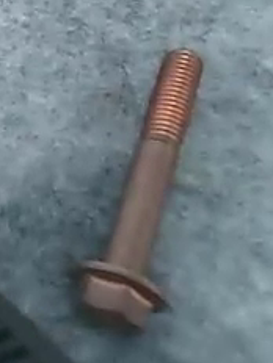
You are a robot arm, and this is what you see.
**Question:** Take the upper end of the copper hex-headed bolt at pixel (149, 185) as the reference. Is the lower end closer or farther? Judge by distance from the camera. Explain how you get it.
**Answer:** Ends: lower (111, 323); upper (188, 50)
Axis, upper to lower (right, down, forward): (-0.25, 0.84, -0.49)
Result: closer

